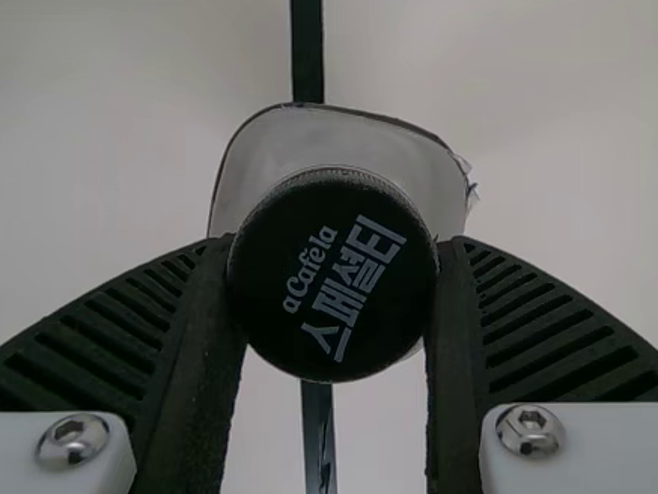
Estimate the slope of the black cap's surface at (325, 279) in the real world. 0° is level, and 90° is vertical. 16°
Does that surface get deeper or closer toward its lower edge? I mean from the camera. Deeper
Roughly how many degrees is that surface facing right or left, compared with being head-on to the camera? 5° left
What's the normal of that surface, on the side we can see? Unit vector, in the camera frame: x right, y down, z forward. x=-0.08, y=0.30, z=-0.95
